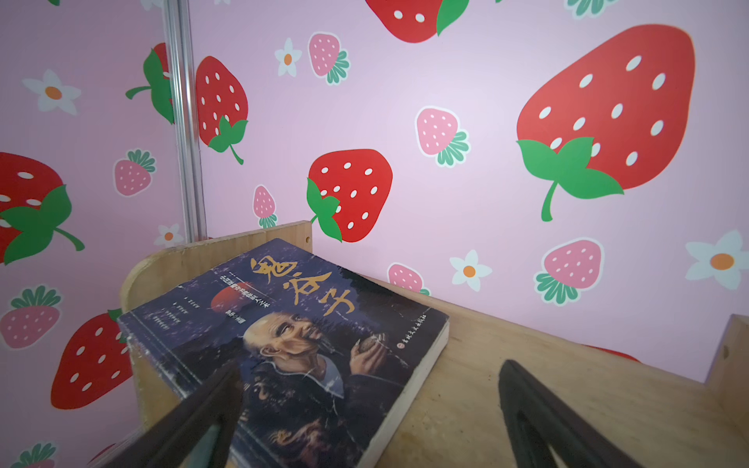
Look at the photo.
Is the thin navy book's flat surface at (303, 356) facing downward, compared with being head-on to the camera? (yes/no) No
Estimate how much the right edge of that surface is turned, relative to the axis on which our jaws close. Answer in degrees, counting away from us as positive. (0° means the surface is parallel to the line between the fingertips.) 3
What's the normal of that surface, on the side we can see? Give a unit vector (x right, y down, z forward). [0.06, -0.92, -0.38]
